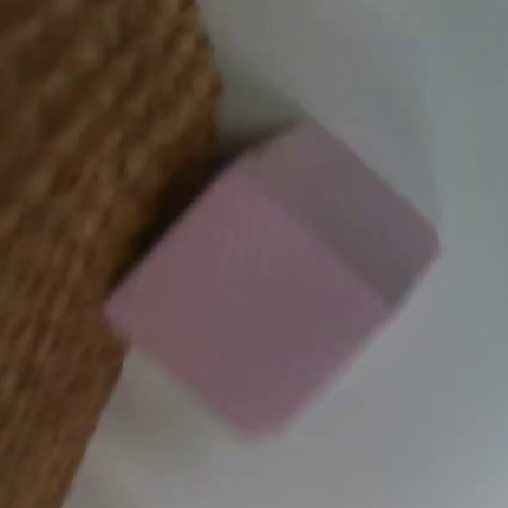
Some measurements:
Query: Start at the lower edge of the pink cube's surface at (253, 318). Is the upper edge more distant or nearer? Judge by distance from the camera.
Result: nearer
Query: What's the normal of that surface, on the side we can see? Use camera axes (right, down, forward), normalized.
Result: [-0.34, 0.23, -0.91]
